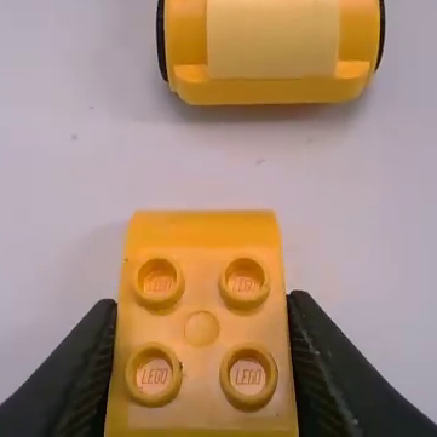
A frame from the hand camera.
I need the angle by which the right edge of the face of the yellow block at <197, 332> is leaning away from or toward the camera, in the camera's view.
Toward the camera by 2°
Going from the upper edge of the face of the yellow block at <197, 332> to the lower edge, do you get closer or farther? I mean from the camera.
Closer
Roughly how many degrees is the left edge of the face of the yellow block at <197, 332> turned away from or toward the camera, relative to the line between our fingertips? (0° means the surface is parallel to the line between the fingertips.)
Away from the camera by 1°
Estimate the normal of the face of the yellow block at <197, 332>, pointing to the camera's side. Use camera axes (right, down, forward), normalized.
(0.01, -0.50, -0.87)
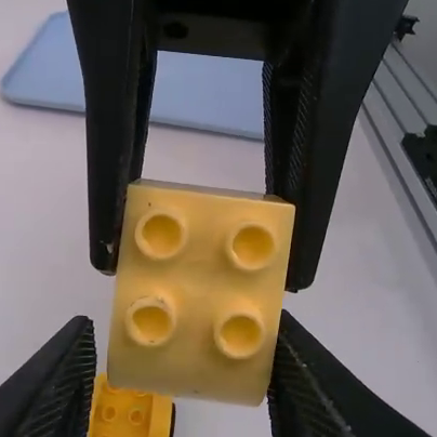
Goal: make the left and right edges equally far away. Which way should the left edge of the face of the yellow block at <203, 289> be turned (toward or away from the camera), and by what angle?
Turn it away from the camera by 1°
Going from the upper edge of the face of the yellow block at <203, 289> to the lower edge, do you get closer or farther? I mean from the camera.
Farther
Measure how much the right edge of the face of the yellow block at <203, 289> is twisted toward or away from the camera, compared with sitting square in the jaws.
Toward the camera by 2°
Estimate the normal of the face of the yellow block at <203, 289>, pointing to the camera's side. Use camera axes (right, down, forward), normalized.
(0.06, 0.15, -0.99)
